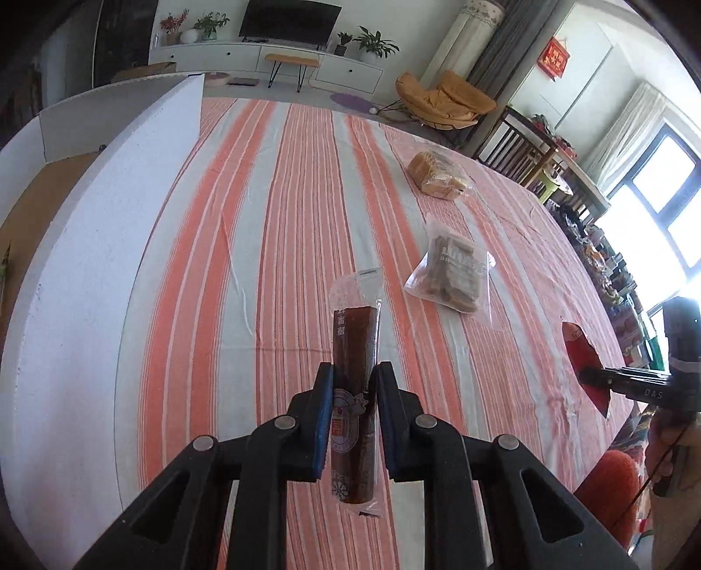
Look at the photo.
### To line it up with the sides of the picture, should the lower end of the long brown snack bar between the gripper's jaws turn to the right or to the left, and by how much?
Turn it right by 2°

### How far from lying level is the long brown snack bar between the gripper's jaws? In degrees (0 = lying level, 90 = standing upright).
16°

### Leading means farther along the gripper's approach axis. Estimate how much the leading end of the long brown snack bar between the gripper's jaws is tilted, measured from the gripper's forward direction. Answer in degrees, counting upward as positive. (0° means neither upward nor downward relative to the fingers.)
59

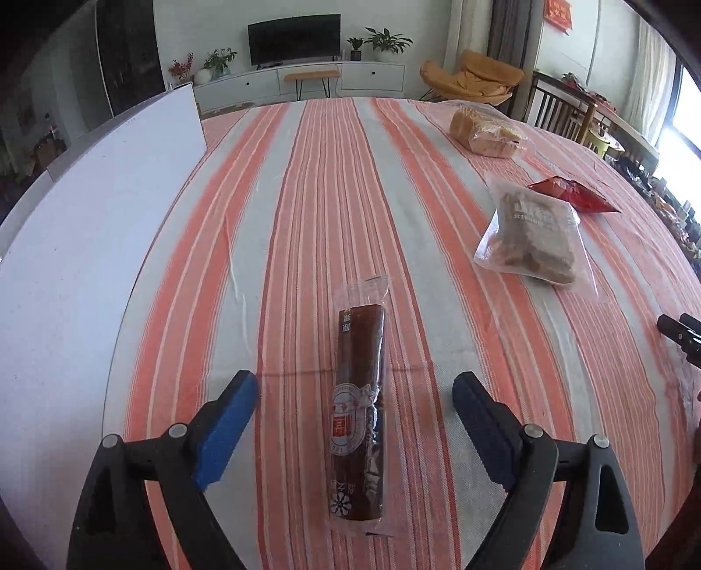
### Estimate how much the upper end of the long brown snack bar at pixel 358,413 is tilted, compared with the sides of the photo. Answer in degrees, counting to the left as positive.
0

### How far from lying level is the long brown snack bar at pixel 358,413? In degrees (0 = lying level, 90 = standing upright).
3°

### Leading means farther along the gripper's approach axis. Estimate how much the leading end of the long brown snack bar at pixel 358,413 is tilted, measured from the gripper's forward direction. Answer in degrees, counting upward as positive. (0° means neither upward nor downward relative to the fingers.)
38

